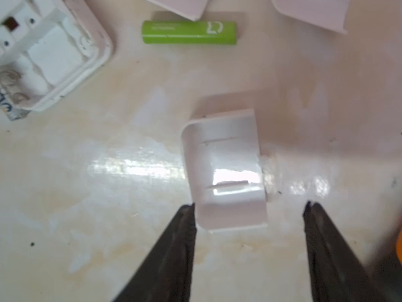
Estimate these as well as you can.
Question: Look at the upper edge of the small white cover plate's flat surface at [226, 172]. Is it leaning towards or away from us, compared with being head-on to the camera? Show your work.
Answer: Normal (right, down, forward): [-0.20, 0.42, -0.88]
Result: towards

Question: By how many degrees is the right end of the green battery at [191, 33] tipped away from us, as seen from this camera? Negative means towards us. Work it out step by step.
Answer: Ends: right [237, 34]; left [141, 31]
Axis, left to right (right, down, forward): [0.98, 0.06, -0.19]
Result: -15

